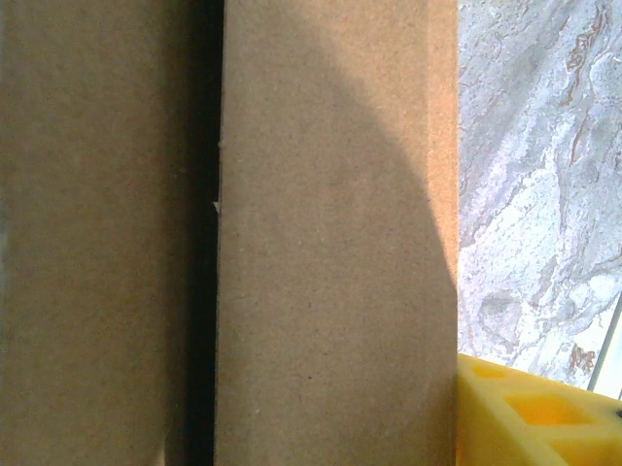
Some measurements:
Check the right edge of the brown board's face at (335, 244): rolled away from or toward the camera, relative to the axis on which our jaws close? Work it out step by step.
Normal (right, down, forward): (0.19, 0.00, -0.98)
Line between the fingertips: (1.00, 0.00, -0.03)
Result: away
